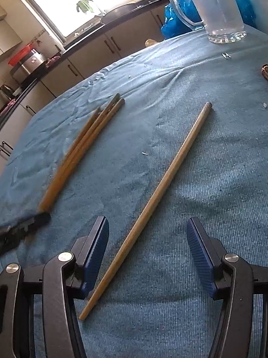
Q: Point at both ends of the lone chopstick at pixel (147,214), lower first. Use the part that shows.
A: (79,320) and (209,102)
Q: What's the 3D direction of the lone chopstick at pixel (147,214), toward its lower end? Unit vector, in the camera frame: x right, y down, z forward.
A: (-0.52, 0.82, -0.22)
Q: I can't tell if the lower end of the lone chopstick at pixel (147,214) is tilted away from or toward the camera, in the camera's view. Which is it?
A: Toward
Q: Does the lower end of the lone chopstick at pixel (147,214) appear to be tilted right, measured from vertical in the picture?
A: No
